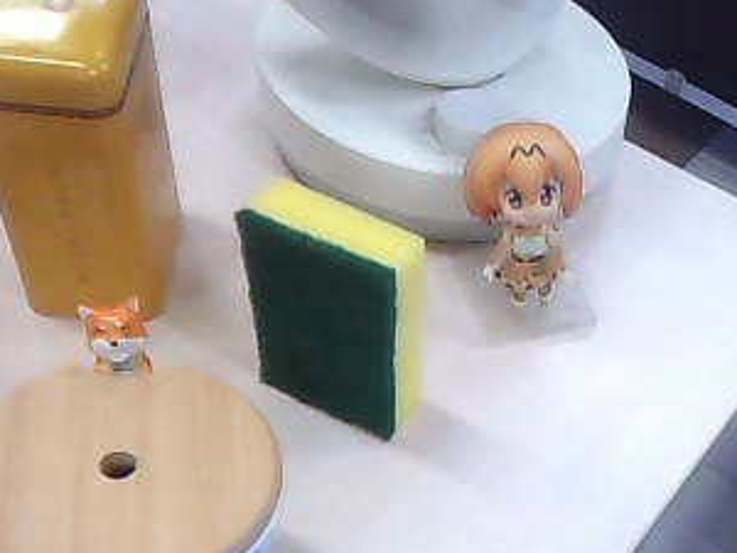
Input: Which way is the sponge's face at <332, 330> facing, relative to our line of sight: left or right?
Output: left
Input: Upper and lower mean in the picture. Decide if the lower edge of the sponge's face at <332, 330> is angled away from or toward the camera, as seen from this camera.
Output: away from the camera
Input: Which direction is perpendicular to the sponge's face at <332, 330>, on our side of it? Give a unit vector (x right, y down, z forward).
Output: x=-0.49, y=0.58, z=-0.66
